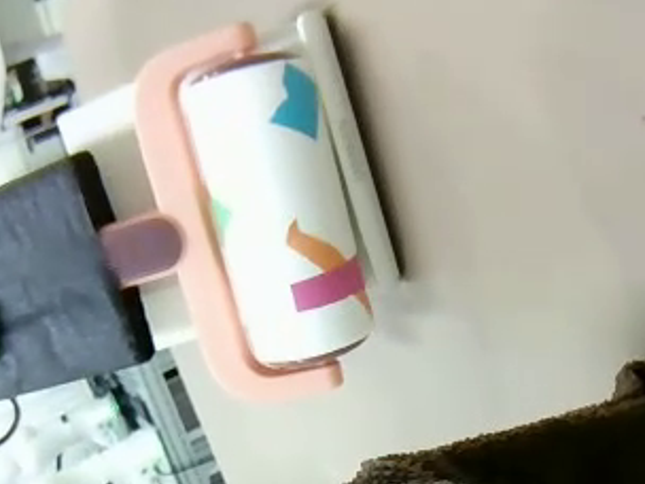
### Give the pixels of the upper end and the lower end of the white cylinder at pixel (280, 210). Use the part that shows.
(245, 60) and (316, 360)

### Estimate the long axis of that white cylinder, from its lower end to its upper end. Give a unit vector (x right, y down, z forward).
[-0.23, -0.97, -0.07]

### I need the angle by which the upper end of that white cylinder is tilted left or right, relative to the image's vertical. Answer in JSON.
{"direction": "left", "degrees": 13}

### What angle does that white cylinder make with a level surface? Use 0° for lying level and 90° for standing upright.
4 deg

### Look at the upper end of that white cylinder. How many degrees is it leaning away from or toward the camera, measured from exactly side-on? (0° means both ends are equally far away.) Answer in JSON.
{"direction": "toward", "degrees": 1}

